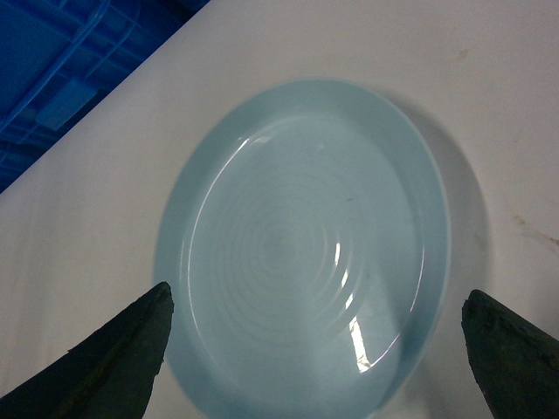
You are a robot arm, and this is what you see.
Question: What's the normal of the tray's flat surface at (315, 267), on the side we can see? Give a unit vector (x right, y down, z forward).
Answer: (-0.60, -0.25, -0.76)

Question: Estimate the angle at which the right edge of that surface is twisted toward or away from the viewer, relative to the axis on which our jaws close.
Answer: toward the viewer by 36 deg

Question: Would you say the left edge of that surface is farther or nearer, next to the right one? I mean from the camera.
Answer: farther

